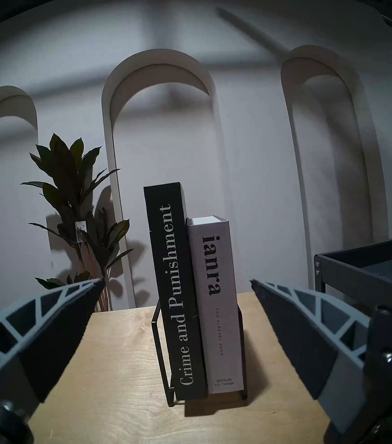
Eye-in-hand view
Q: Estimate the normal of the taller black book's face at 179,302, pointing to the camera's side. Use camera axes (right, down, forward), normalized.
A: x=0.03, y=0.06, z=-1.00
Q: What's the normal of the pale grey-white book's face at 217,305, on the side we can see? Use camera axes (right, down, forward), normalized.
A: x=0.06, y=0.07, z=-1.00
